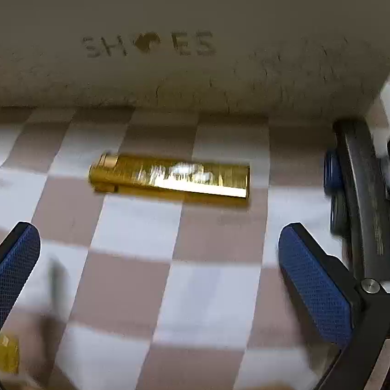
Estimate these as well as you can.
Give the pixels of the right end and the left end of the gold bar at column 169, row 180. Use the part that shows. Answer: column 249, row 188 and column 89, row 169
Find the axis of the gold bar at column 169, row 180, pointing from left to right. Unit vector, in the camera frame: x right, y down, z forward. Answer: x=0.98, y=0.12, z=-0.13
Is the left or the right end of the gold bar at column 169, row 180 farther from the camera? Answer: The left end
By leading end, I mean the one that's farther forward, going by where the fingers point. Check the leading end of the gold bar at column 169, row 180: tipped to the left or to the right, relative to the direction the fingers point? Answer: To the left
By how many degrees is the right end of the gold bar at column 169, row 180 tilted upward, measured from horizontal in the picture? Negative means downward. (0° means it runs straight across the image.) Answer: -7
